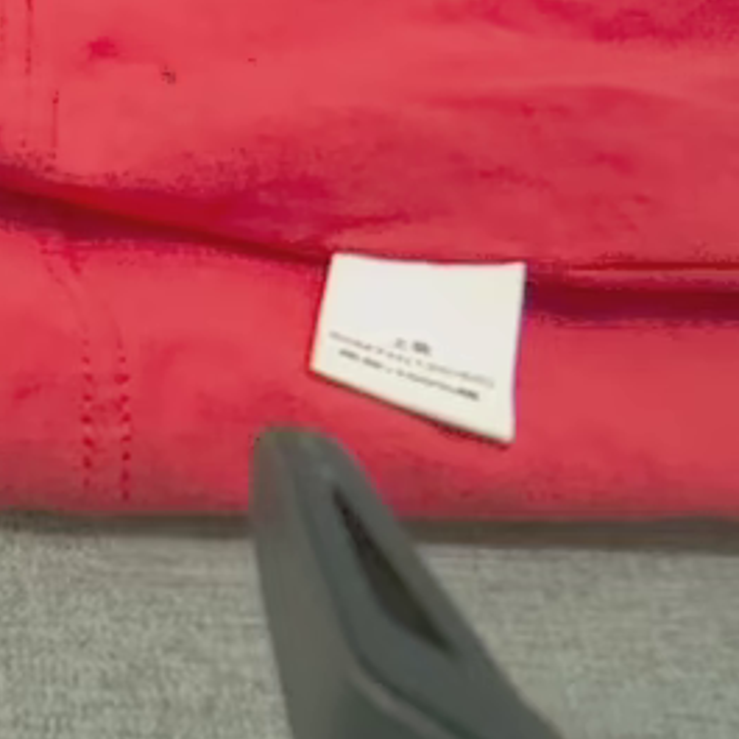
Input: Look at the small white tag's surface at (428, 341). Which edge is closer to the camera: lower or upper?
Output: The lower edge.
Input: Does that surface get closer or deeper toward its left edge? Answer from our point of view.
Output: Closer.
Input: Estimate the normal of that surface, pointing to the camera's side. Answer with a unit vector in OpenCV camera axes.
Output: x=0.30, y=-0.64, z=-0.71
